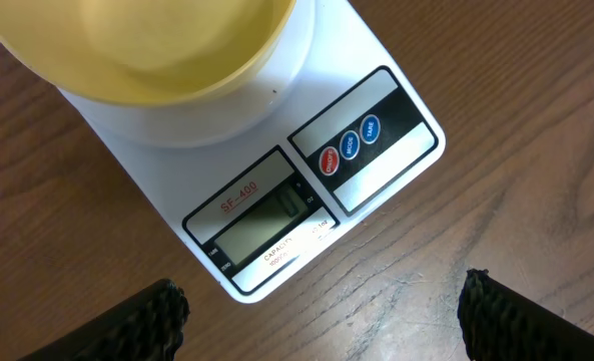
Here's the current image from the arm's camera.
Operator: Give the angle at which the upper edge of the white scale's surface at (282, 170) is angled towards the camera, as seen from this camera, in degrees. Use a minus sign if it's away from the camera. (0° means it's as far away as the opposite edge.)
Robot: 2
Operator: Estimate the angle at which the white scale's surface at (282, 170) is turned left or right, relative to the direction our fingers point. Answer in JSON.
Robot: {"direction": "right", "degrees": 7}
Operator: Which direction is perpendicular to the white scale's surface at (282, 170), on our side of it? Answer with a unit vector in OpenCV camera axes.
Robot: [0.02, 0.06, -1.00]
